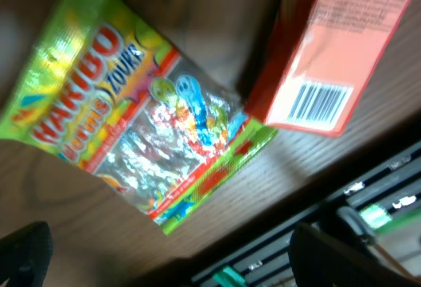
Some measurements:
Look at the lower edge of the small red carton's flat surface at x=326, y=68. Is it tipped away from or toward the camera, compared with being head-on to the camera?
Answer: away
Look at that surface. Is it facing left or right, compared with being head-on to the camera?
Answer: right
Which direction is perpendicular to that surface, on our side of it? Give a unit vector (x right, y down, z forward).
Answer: [0.18, 0.49, -0.85]
